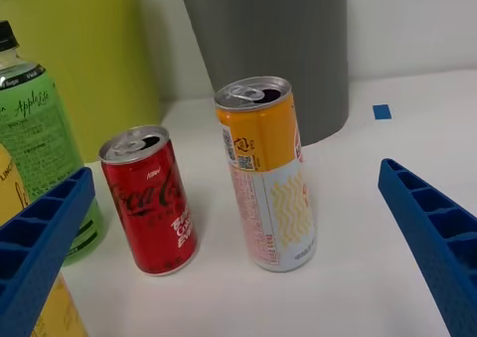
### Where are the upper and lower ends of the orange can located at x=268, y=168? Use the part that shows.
x=252, y=77 and x=285, y=271

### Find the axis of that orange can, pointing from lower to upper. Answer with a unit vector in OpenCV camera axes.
x=-0.17, y=-0.83, z=-0.52

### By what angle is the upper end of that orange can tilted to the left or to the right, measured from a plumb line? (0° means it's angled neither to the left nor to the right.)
1° right

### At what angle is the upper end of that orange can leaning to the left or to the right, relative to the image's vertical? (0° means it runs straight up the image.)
10° left

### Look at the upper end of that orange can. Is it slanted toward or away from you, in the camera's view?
Toward

